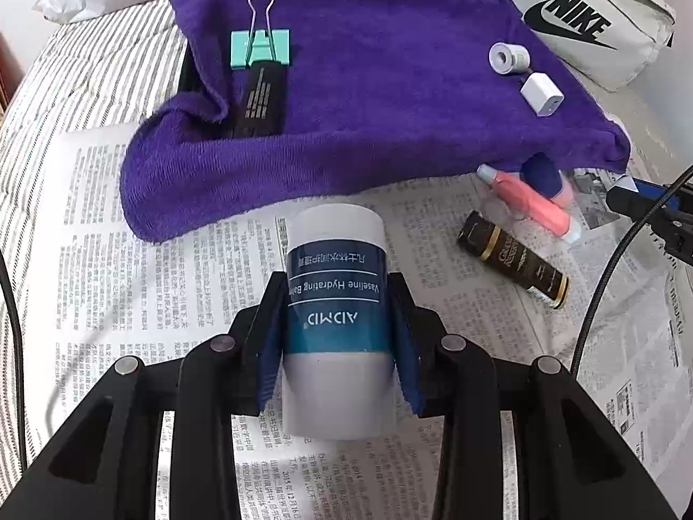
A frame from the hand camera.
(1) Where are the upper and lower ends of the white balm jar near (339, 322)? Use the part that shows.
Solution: (337, 203) and (341, 440)
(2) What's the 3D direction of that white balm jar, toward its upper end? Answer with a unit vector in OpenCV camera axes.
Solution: x=-0.03, y=-0.96, z=0.29
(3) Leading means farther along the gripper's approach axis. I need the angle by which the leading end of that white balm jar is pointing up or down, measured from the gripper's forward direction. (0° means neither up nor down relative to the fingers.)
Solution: up by 47 degrees
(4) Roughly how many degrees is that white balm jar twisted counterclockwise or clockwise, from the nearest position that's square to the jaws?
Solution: counterclockwise by 1 degree
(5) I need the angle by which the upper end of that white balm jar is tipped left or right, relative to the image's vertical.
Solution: left by 1 degree
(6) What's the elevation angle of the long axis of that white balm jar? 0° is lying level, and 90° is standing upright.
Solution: 2 degrees
